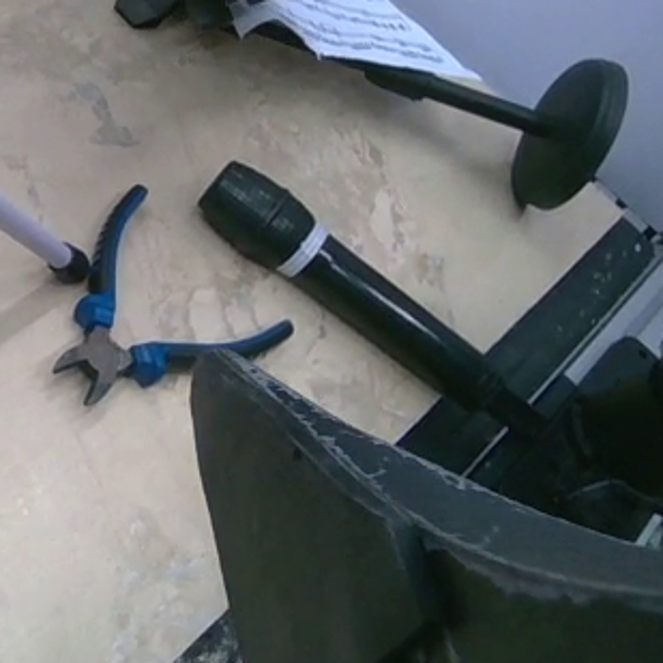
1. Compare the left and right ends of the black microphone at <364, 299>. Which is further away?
the right end
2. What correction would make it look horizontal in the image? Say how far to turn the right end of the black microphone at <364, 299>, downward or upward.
turn it upward by 38°
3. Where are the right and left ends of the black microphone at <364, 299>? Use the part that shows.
<536, 435> and <214, 180>
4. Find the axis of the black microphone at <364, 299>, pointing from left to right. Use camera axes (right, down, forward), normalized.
[0.74, 0.61, 0.28]
